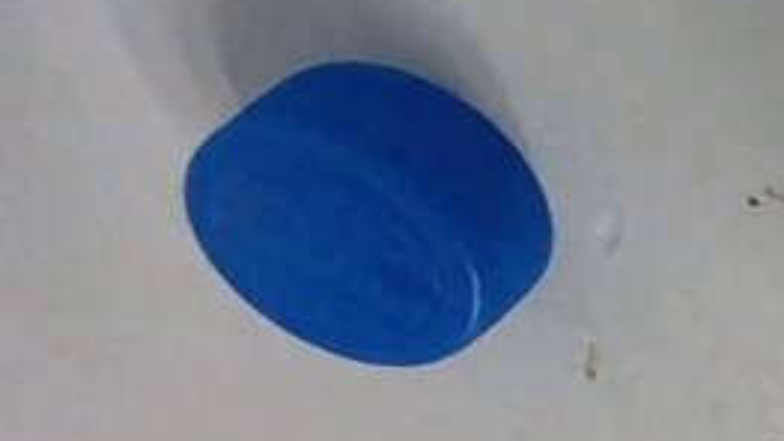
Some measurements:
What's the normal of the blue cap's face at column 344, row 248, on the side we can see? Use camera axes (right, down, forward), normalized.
x=-0.44, y=0.44, z=-0.78

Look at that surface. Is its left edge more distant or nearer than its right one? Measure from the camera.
more distant

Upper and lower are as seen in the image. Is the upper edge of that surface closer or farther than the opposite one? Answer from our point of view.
closer

